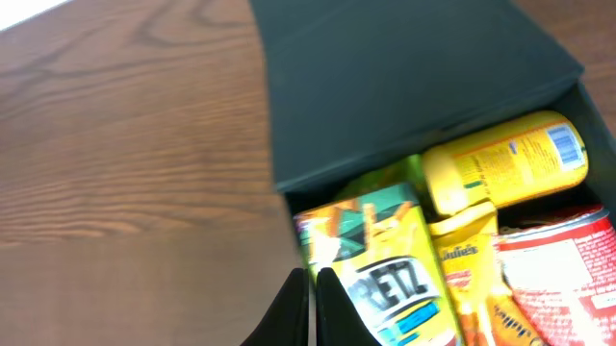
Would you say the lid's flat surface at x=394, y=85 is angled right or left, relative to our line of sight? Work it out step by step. Normal (right, down, forward): (-0.43, -0.49, -0.75)
Result: Left.
